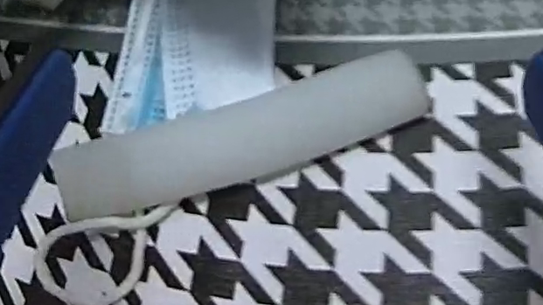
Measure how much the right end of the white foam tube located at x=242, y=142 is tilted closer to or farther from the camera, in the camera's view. 7° closer to the camera
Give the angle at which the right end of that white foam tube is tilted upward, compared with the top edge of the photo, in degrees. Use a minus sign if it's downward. 18
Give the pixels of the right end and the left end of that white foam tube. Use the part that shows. x=421, y=74 and x=58, y=191
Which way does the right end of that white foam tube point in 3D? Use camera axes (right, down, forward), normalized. (0.94, -0.34, -0.06)
